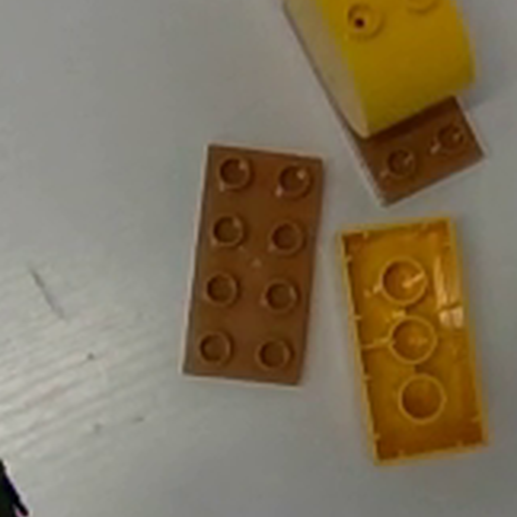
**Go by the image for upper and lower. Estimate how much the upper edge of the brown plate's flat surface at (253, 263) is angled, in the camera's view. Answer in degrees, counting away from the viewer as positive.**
6

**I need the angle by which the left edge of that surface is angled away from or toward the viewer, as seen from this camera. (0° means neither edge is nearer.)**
2 degrees toward.

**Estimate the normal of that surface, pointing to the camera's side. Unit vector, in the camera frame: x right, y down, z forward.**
x=0.04, y=-0.10, z=-0.99

